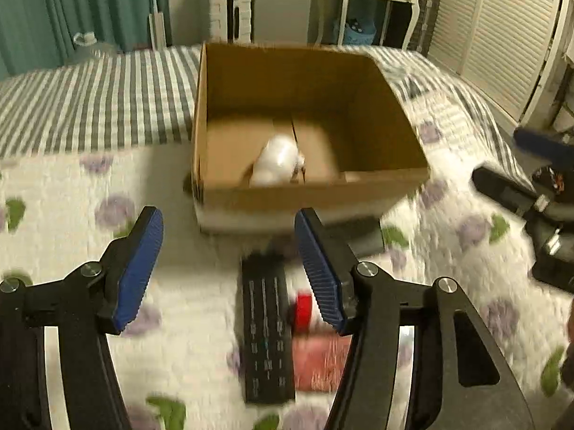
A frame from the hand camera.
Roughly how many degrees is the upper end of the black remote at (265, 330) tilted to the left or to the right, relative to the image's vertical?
4 degrees to the left
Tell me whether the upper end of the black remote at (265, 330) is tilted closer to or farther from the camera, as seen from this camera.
Farther from the camera
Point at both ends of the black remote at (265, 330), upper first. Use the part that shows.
(259, 253) and (270, 405)
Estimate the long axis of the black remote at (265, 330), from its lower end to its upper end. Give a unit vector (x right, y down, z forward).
[-0.15, -0.84, 0.52]
